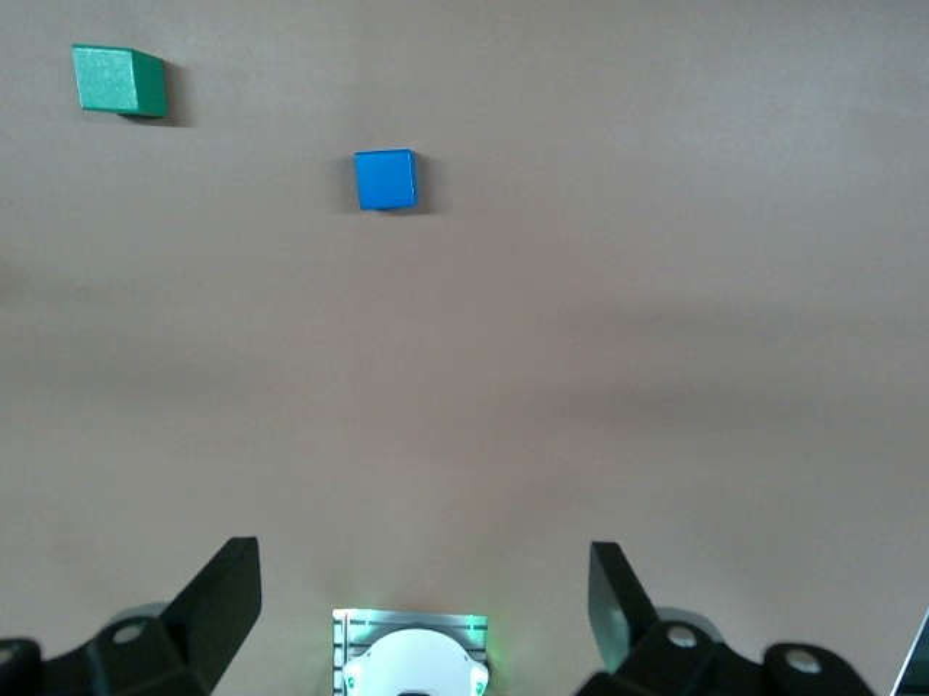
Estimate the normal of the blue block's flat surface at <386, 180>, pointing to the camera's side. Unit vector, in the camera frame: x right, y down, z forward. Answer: (-0.05, 0.40, -0.91)
